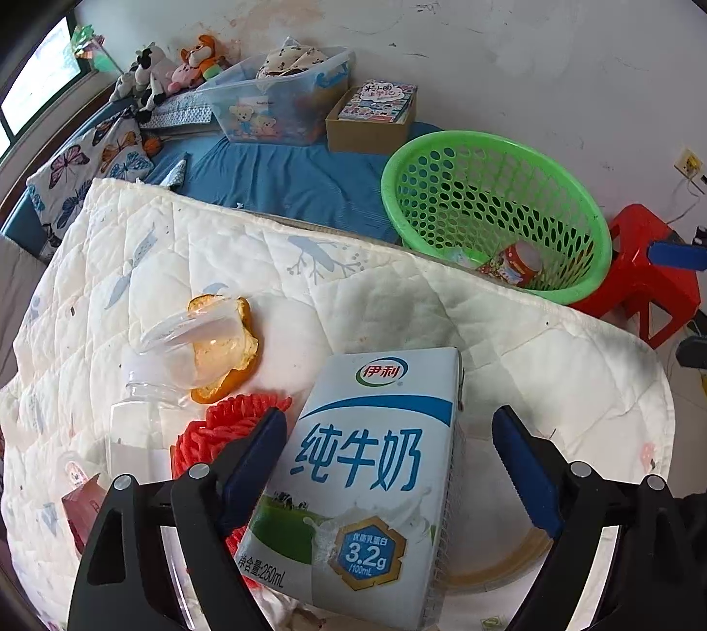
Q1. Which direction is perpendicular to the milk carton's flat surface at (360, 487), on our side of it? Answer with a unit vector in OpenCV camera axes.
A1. (-0.33, -0.77, -0.55)

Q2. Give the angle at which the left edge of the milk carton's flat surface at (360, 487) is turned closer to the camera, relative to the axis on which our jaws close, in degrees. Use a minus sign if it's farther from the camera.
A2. -16

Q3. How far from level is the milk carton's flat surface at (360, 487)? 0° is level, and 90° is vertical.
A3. 32 degrees.

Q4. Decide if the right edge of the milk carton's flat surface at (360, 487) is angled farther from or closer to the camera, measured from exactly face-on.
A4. Closer to the camera.

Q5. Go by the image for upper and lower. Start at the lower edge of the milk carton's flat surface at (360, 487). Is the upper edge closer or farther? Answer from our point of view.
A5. Farther.

